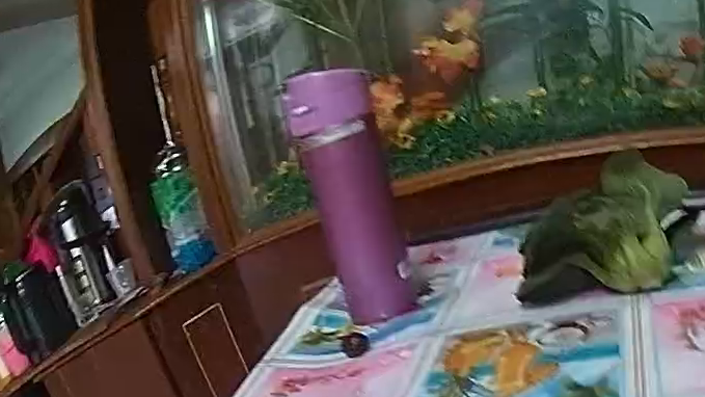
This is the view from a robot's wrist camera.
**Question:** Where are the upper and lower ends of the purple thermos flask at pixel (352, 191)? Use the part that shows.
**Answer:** (323, 64) and (390, 318)

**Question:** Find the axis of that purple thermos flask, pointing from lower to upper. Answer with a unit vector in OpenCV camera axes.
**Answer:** (-0.32, -0.94, -0.13)

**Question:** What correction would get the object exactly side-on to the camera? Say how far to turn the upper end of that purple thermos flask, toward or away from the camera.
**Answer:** Turn it away from the camera by 7°

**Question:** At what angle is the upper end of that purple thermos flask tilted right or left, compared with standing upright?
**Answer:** Left by 1°

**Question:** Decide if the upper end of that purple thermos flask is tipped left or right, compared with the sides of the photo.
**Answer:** Left

